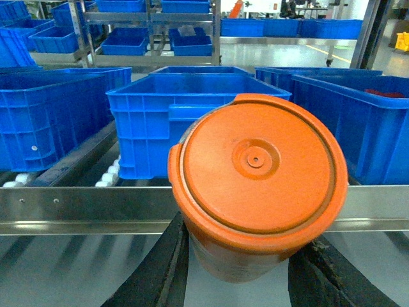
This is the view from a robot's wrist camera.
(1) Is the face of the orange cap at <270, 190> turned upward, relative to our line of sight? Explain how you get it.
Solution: Normal (right, down, forward): x=0.02, y=-0.37, z=-0.93
Result: Yep.
